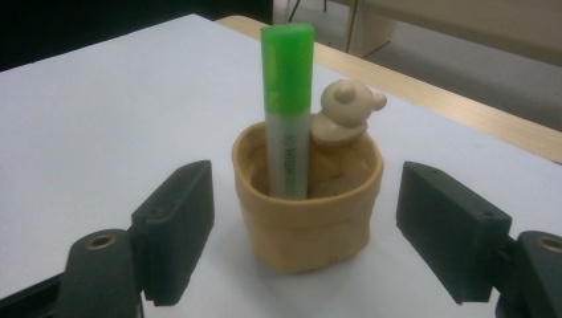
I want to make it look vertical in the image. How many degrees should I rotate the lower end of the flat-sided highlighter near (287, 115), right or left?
0°
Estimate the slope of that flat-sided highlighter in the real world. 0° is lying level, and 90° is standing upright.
82°
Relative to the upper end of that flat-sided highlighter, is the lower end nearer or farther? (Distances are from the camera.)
Farther
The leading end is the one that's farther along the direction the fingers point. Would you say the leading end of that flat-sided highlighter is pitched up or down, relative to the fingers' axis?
Down
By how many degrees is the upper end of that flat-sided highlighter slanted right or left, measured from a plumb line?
Left by 3°
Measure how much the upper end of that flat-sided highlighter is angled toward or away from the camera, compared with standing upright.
Away by 8°
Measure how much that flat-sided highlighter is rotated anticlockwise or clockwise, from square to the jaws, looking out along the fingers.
Anticlockwise by 2°
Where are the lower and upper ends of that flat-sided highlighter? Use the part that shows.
(287, 199) and (286, 24)
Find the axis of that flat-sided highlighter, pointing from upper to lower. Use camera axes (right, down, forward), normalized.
x=0.02, y=0.79, z=0.62
